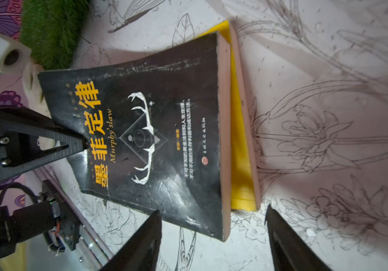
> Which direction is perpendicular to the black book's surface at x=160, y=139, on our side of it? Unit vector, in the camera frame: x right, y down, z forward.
[-0.56, 0.12, -0.82]
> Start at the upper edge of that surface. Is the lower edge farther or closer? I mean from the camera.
Farther.
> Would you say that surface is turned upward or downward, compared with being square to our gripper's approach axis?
Up.
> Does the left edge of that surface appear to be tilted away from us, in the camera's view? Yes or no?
Yes.
